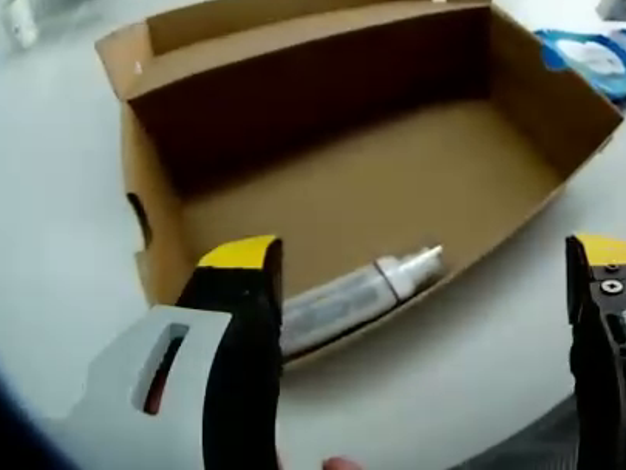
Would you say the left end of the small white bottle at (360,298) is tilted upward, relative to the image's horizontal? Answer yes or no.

No

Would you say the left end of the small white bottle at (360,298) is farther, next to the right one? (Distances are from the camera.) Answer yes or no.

No

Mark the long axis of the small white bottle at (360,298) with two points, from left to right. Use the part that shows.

(271,335) and (445,252)

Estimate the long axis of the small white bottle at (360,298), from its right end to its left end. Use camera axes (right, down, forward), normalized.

x=-0.92, y=0.39, z=-0.10

